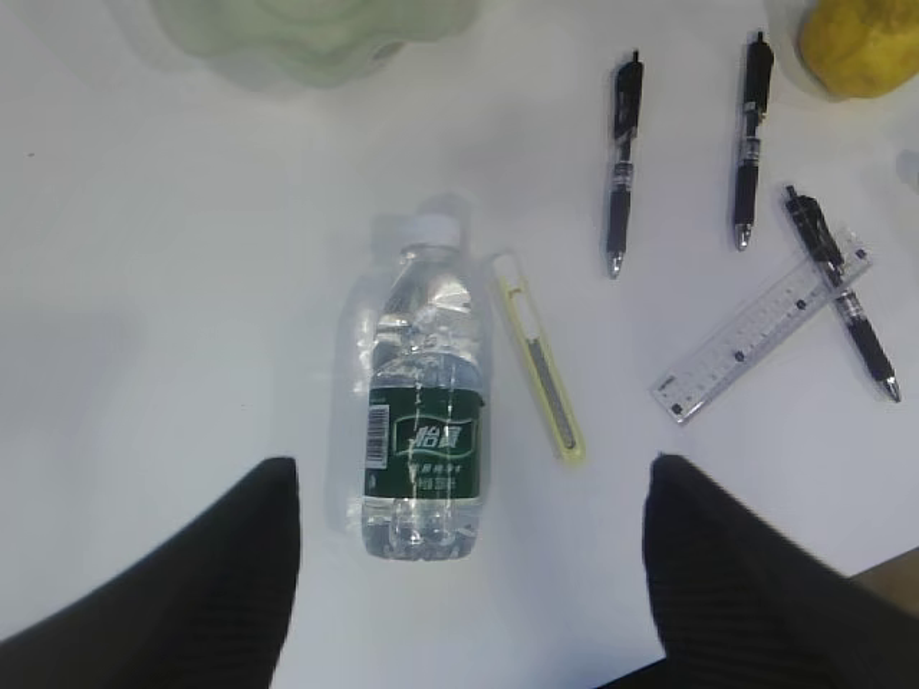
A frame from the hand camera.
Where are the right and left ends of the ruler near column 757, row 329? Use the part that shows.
column 858, row 238 and column 666, row 410
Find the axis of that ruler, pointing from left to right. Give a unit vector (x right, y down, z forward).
[0.76, -0.63, 0.13]
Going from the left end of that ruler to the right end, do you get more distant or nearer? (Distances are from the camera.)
more distant
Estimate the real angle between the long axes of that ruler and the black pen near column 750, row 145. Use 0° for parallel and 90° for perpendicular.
40 deg
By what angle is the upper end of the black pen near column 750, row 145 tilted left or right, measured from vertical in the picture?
6 deg right
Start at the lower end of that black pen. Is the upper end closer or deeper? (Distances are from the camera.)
deeper
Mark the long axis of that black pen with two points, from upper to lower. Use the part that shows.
column 762, row 32 and column 739, row 250
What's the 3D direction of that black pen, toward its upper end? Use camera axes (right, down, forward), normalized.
[0.17, -0.97, 0.15]
